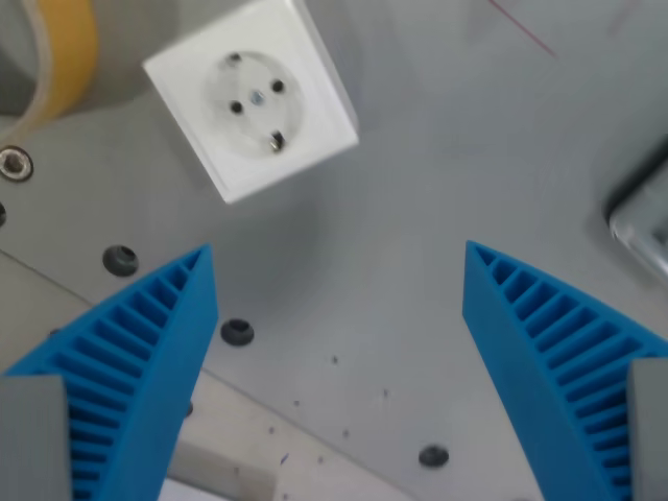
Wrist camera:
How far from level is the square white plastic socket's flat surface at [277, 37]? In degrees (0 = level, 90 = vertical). 1 deg
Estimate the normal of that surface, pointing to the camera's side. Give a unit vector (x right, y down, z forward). (-0.02, 0.40, -0.92)
